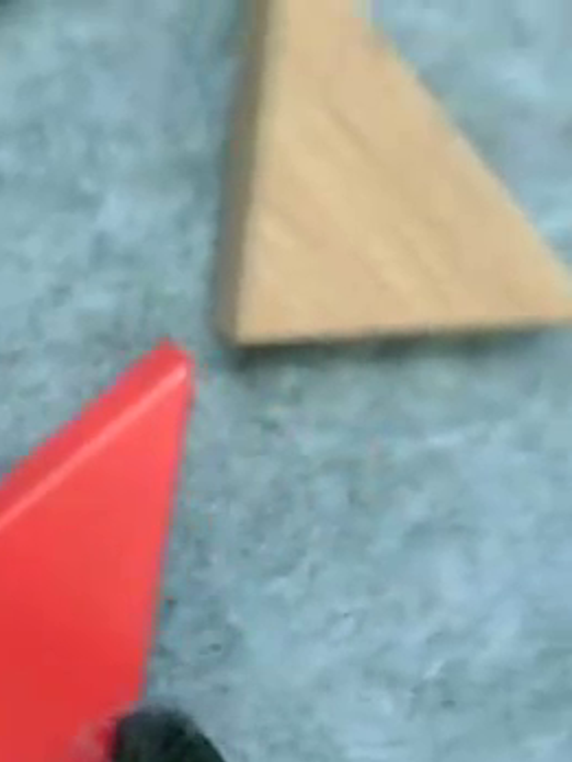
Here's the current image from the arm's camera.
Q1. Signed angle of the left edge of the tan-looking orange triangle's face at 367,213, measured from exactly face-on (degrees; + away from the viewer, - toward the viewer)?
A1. -23

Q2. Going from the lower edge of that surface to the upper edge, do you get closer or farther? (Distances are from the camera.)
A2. closer

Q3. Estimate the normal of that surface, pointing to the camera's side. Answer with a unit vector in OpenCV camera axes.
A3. (0.33, 0.29, -0.90)

